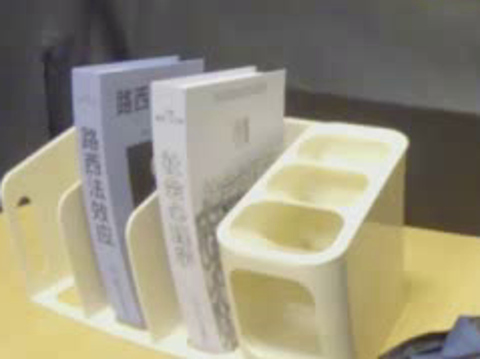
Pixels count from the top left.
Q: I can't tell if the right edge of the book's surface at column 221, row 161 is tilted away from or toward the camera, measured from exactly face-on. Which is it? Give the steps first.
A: Normal (right, down, forward): [0.89, 0.09, -0.44]
Result: Away from the camera
